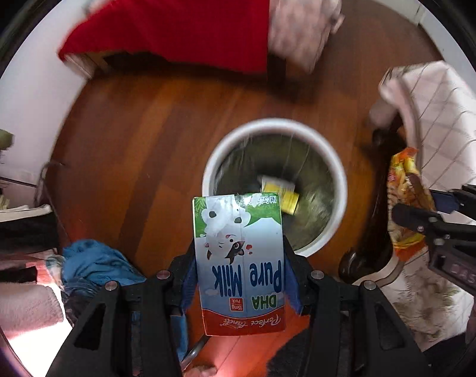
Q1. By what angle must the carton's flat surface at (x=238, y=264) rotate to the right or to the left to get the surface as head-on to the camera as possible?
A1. turn it to the right by 1°

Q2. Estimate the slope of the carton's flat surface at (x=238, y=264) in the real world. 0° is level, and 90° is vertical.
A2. 9°

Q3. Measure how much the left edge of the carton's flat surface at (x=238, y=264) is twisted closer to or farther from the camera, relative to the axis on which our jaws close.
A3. farther from the camera by 1°

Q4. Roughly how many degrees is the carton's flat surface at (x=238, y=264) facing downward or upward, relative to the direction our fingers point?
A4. upward by 28°

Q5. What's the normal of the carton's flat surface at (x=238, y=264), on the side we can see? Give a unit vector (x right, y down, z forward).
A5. (-0.02, -0.23, -0.97)

